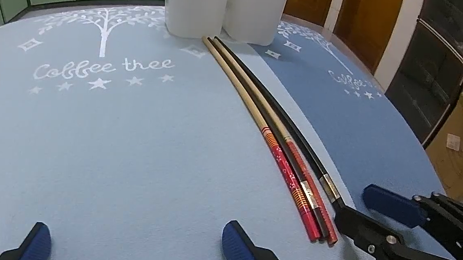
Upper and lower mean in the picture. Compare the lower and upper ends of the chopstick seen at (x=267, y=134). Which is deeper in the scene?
Upper.
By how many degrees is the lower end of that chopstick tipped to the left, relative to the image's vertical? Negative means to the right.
-29
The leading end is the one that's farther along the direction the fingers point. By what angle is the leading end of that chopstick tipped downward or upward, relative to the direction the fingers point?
37 degrees up.
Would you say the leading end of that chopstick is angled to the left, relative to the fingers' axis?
Yes.
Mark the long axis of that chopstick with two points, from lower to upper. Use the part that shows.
(x=315, y=240) and (x=203, y=37)
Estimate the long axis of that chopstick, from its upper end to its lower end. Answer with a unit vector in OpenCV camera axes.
[0.35, 0.72, -0.60]
